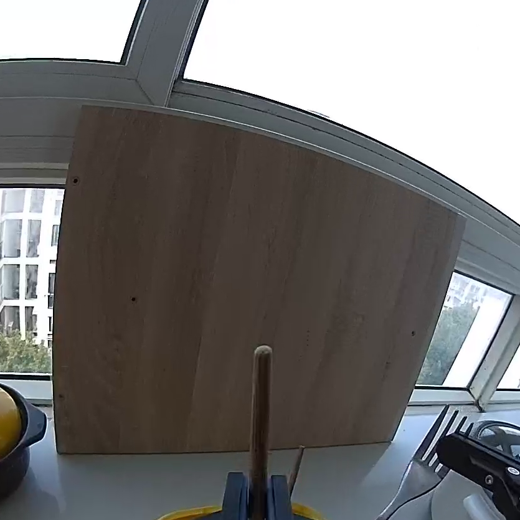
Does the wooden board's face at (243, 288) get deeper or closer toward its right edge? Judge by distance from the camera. deeper
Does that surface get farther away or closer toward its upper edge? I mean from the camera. closer
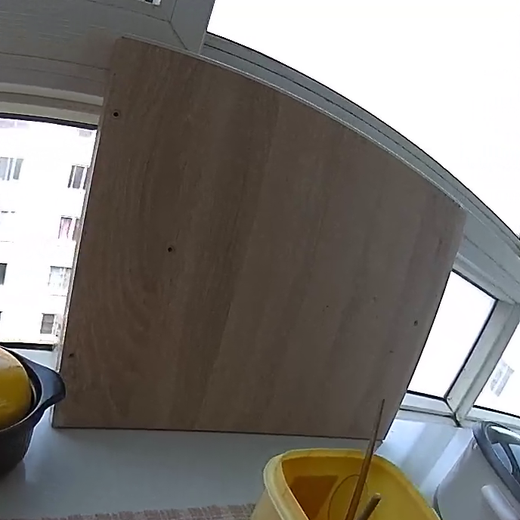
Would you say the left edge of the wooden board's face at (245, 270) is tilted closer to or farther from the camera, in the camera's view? closer
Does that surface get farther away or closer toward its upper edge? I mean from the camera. closer
